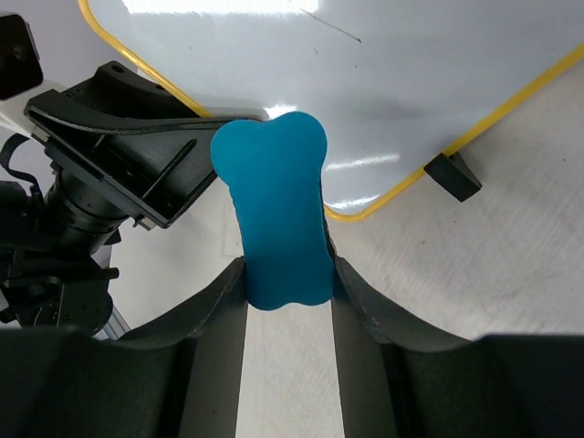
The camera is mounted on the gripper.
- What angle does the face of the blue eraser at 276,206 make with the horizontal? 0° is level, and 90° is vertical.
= 42°
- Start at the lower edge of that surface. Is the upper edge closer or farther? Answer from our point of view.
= closer
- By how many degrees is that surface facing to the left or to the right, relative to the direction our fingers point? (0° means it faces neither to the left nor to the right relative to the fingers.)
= right by 2°
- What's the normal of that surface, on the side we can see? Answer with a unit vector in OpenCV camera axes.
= x=0.02, y=0.21, z=-0.98
